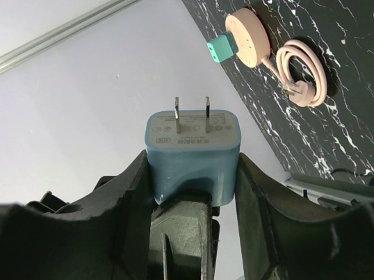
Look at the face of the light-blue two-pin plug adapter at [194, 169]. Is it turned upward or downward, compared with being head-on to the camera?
downward
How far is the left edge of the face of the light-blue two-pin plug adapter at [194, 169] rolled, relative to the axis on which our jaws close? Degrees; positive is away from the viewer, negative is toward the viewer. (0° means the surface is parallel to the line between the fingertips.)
-1
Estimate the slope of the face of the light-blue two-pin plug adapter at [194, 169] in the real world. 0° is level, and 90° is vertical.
70°
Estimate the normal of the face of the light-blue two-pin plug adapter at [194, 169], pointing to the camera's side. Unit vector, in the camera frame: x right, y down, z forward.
(-0.01, 0.63, -0.77)
